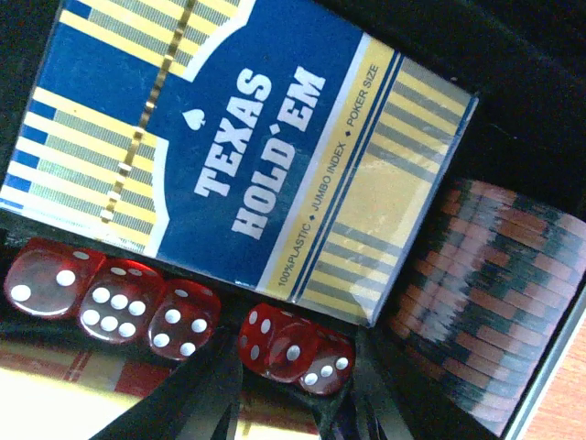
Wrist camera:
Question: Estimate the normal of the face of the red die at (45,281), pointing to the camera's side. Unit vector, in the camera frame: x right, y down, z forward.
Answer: [0.18, 0.13, -0.97]

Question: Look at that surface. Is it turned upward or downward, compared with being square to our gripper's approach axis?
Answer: Up.

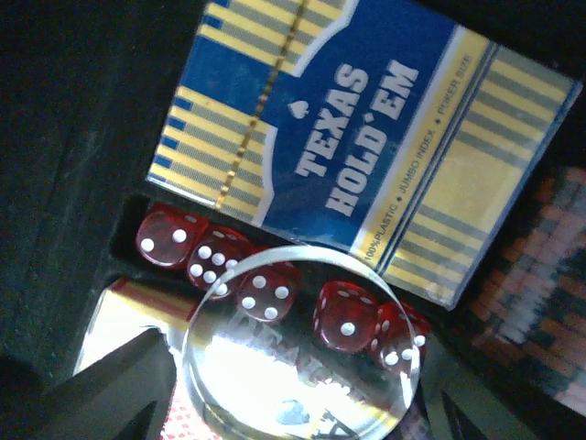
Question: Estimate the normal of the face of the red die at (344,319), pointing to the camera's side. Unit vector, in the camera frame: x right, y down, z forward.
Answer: [0.06, 0.05, -1.00]

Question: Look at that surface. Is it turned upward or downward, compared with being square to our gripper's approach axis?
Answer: Up.

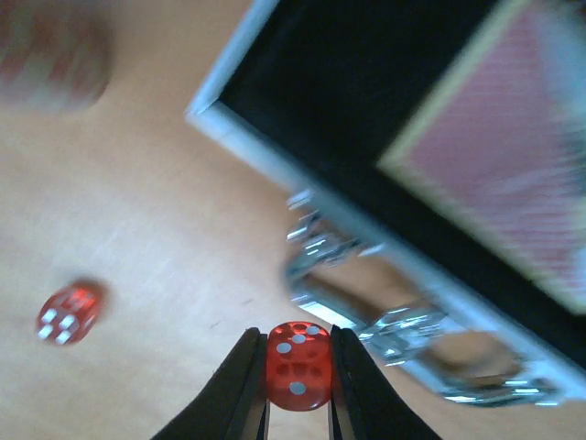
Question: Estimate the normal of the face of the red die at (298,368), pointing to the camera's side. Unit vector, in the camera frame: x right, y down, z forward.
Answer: [-0.01, -0.58, -0.82]

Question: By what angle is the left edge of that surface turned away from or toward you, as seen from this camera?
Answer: 0 degrees.

